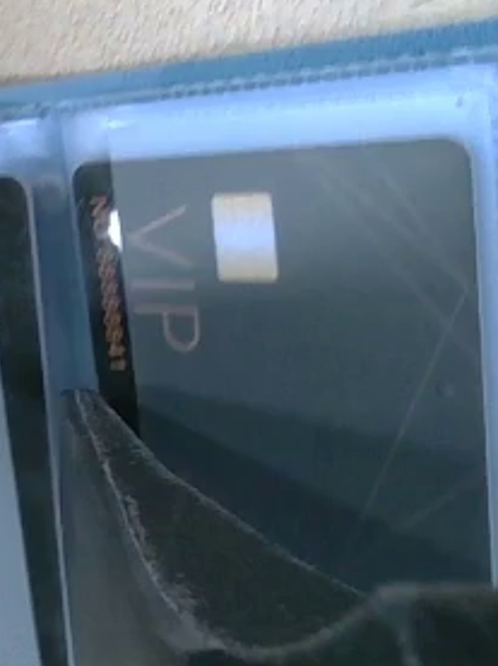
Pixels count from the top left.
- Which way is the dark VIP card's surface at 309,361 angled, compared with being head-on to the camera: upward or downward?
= down
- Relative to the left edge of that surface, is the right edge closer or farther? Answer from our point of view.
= closer
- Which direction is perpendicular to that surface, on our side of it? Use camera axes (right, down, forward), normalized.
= [-0.44, 0.24, -0.86]
